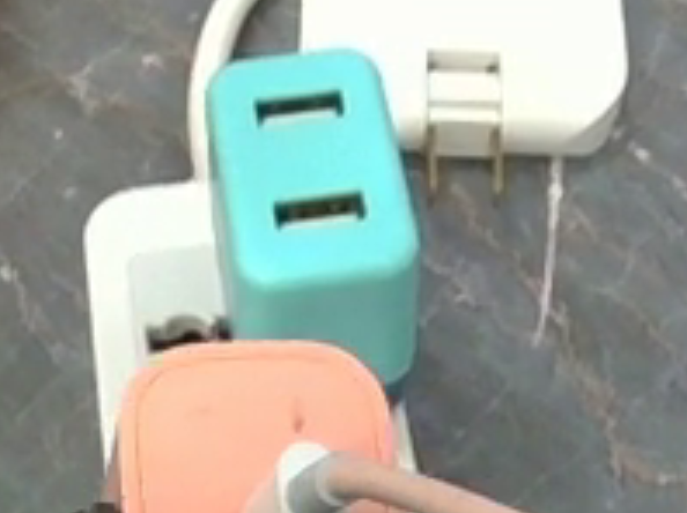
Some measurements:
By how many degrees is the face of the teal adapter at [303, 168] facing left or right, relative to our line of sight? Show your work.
Normal (right, down, forward): x=-0.02, y=-0.53, z=-0.85
Result: 3 degrees left

